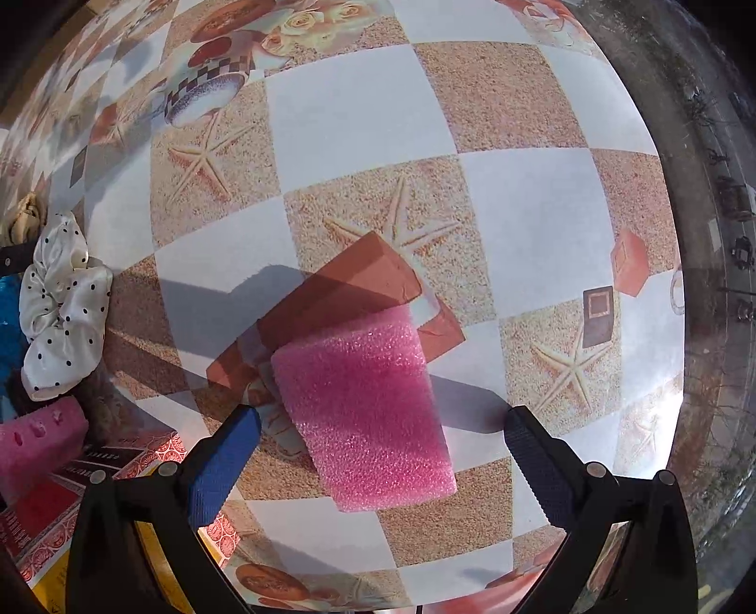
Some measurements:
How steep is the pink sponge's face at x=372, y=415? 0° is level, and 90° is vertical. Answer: 2°
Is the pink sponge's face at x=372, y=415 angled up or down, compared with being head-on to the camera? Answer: down
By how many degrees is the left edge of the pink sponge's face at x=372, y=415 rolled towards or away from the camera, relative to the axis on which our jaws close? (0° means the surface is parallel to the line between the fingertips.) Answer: away by 3°
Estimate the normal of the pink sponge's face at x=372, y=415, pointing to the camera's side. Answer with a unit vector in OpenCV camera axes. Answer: x=-0.06, y=0.08, z=-1.00
